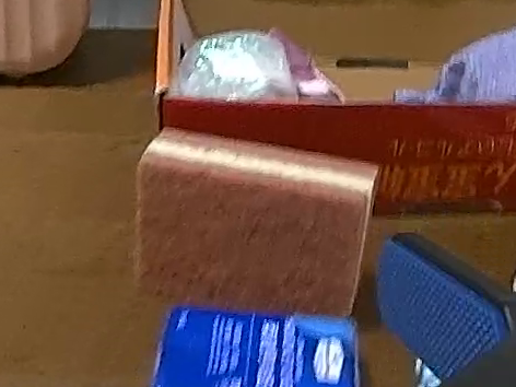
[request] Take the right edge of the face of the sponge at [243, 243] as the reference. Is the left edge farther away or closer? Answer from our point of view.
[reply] Farther away
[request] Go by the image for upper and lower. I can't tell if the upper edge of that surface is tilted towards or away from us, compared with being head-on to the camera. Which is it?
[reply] Towards us
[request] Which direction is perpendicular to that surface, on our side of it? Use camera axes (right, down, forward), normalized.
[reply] x=-0.25, y=0.43, z=-0.87
